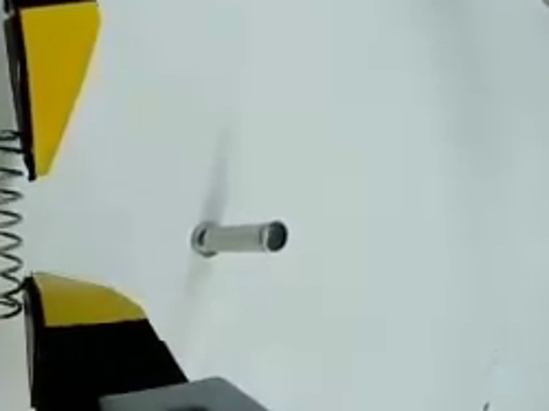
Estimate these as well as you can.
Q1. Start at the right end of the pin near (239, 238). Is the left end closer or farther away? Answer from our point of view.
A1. farther away

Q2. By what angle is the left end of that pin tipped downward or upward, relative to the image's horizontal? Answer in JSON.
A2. {"direction": "down", "degrees": 2}

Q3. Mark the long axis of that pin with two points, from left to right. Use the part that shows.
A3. (191, 239) and (286, 236)

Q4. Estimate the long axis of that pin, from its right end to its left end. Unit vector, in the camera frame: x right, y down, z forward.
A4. (-0.59, 0.07, 0.81)

